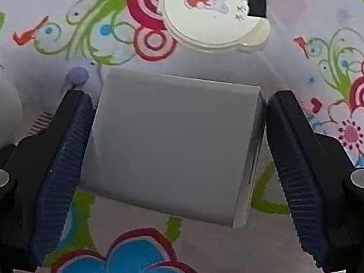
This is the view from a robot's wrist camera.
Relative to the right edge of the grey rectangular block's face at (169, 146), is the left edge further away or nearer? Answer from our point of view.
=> further away
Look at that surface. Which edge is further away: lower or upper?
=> upper
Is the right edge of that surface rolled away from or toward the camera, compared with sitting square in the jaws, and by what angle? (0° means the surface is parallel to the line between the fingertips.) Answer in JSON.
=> {"direction": "toward", "degrees": 14}
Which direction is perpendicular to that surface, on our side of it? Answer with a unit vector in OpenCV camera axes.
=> [-0.24, -0.17, -0.96]
